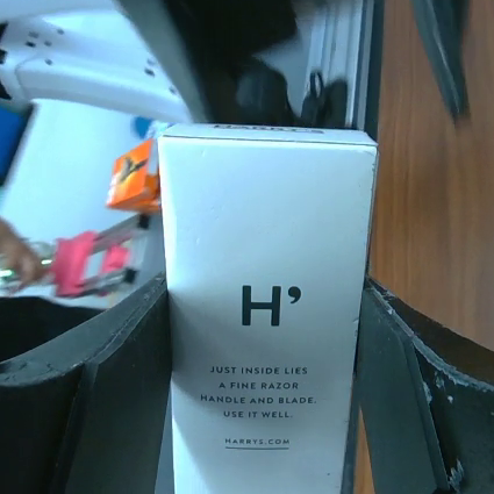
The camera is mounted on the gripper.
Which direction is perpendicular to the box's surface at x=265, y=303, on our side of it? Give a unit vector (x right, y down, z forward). [-0.03, 0.37, -0.93]
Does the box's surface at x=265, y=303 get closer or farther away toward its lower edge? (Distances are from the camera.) Farther away.
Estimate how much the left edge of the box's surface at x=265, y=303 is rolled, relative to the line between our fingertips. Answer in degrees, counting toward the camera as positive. 1
